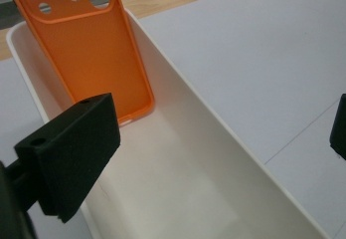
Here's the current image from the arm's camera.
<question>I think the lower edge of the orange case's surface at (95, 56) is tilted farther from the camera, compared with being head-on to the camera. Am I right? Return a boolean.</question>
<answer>true</answer>
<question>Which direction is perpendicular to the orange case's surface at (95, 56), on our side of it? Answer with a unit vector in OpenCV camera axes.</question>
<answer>x=0.37, y=0.38, z=-0.84</answer>
